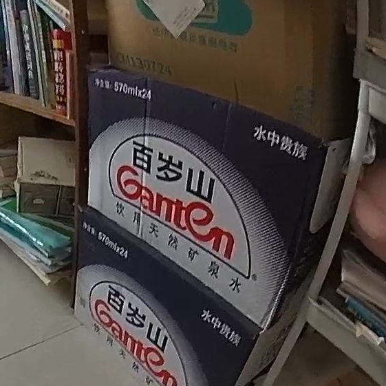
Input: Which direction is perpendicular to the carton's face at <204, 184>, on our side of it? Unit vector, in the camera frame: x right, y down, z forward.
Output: x=-0.61, y=0.20, z=-0.77
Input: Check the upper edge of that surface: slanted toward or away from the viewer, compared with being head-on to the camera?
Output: Toward
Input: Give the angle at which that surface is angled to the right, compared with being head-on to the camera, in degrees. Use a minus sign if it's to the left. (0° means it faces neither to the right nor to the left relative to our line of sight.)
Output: -36
